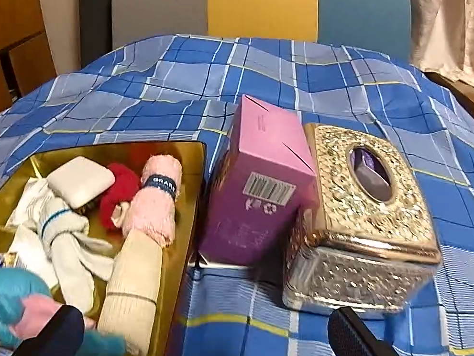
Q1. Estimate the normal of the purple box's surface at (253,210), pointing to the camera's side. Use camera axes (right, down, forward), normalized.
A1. x=-0.06, y=0.60, z=-0.80

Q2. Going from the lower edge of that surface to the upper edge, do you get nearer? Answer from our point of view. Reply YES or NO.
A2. YES

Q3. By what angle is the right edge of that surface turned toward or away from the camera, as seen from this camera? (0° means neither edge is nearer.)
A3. 2 degrees toward the camera

